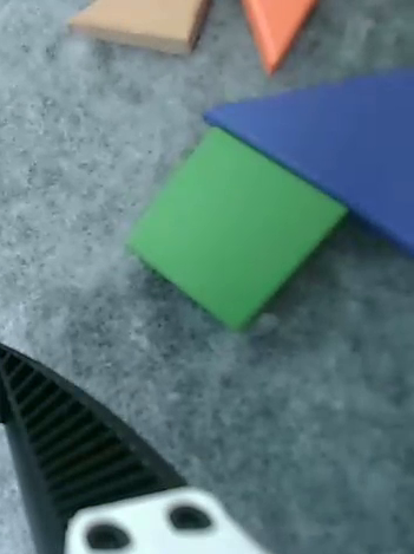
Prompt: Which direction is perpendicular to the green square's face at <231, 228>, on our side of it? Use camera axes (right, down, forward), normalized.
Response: (-0.06, -0.09, -0.99)

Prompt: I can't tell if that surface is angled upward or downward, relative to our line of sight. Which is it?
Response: Up.

